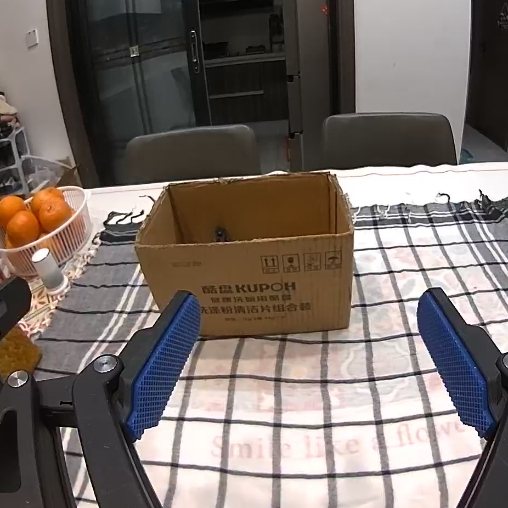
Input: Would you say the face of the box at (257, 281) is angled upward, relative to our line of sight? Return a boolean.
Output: False
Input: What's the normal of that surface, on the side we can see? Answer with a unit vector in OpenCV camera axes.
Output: (-0.06, 0.63, -0.77)
